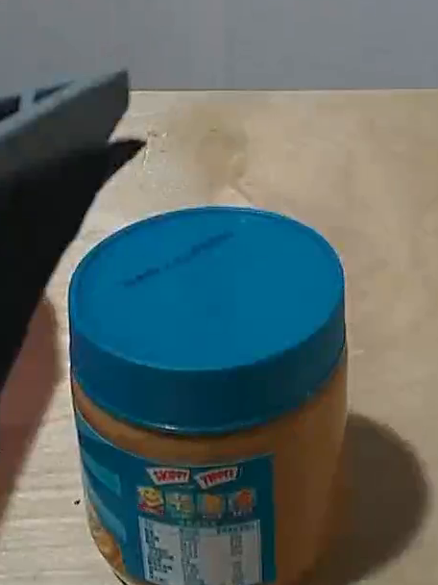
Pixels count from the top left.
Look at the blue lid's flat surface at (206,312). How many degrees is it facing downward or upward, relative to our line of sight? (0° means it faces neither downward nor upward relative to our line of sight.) up by 51°
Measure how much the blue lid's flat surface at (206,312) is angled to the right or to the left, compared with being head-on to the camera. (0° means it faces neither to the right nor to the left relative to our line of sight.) left by 4°
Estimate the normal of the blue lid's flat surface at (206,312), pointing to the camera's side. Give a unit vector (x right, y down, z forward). x=-0.04, y=-0.79, z=-0.61
